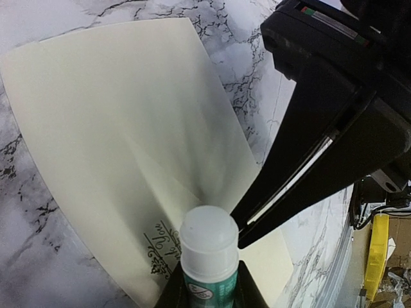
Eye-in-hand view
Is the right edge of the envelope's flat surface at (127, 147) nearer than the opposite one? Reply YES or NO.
NO

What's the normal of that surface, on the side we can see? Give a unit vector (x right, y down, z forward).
[0.65, -0.13, -0.75]

